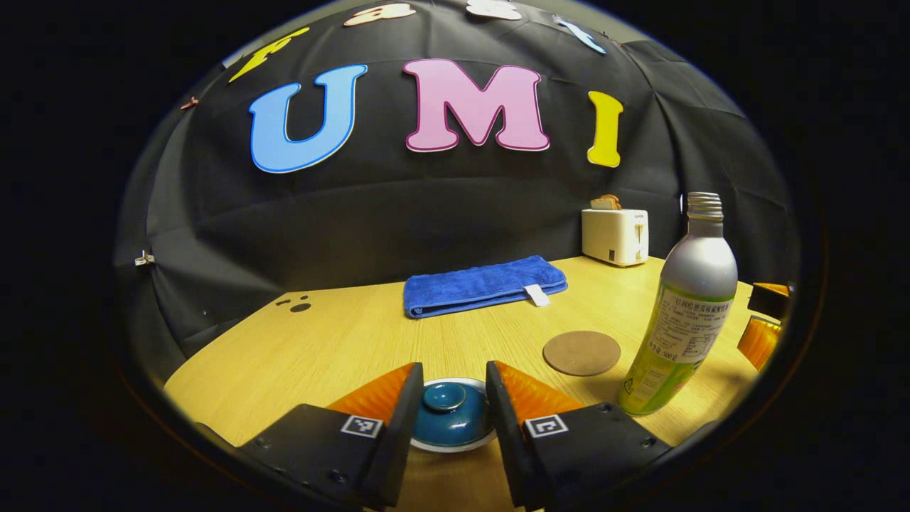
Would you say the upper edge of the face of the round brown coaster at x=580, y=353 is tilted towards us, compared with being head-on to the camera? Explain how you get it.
Normal (right, down, forward): (-0.15, -0.98, -0.15)
Result: no

